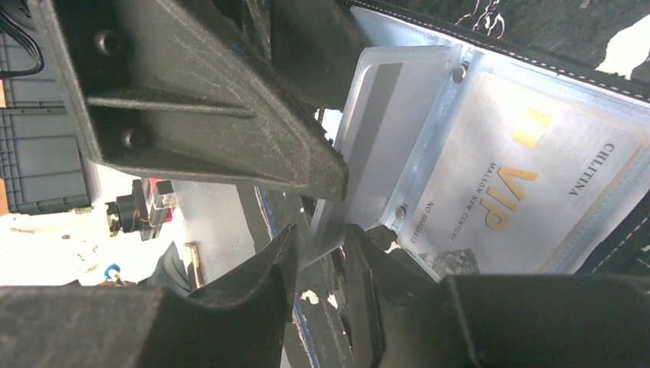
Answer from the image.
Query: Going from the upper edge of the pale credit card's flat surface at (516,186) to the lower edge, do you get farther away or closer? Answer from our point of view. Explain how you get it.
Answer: Normal (right, down, forward): (-0.78, 0.13, -0.61)
Result: farther away
